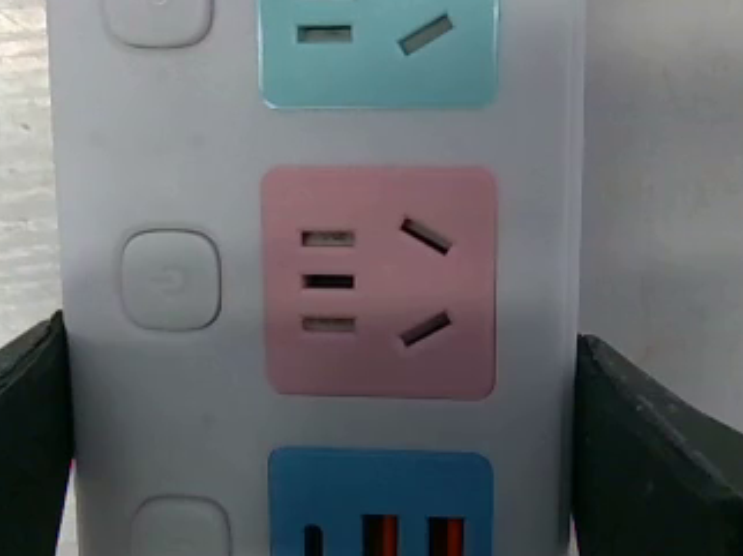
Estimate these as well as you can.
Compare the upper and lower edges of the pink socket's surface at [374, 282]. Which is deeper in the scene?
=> the lower edge
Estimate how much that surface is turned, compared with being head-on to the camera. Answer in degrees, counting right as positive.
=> -5
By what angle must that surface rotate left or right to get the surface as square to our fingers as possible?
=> turn it right by 7 deg
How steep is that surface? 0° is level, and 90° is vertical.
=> 11 deg
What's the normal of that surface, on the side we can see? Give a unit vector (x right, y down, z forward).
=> [-0.09, 0.19, -0.98]
